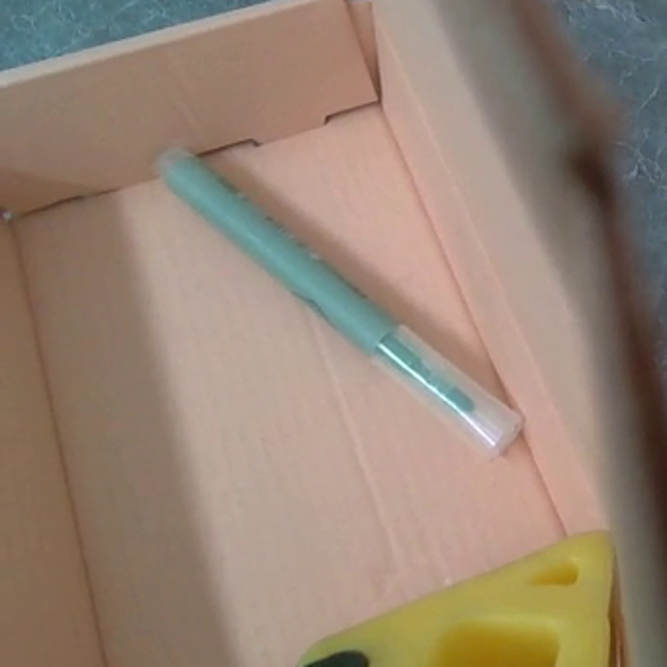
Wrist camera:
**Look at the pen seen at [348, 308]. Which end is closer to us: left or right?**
Right.

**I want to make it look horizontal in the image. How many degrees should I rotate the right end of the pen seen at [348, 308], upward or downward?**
Turn it 39° up.

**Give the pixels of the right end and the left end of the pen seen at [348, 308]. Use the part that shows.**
[513, 439] and [160, 158]

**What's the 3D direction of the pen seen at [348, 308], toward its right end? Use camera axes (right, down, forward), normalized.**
(0.69, 0.60, -0.40)

